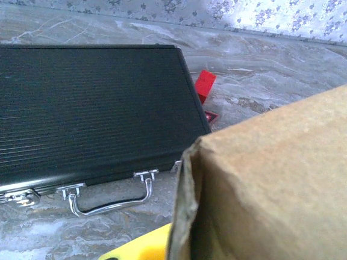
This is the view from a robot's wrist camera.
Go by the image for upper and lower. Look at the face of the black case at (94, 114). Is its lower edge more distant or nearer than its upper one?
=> Nearer.
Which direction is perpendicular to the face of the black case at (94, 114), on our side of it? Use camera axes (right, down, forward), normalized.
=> (0.21, -0.47, -0.86)
